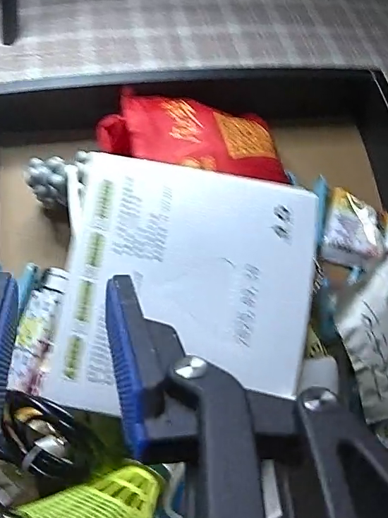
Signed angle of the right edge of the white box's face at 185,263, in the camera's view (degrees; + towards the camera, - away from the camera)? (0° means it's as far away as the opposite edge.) -12
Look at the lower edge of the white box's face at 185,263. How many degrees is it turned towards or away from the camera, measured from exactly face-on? Towards by 9°.
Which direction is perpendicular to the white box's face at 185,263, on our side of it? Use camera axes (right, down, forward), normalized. x=0.22, y=-0.16, z=-0.96
